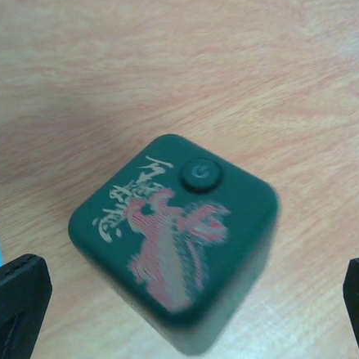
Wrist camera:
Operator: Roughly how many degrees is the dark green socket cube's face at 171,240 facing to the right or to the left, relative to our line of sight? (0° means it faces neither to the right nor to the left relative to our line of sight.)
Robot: to the left by 7 deg
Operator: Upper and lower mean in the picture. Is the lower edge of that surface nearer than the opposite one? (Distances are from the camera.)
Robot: yes
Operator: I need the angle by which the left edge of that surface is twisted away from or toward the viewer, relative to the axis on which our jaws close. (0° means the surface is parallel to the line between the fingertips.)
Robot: away from the viewer by 3 deg
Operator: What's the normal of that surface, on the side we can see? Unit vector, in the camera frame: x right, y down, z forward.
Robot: x=-0.09, y=-0.56, z=-0.82
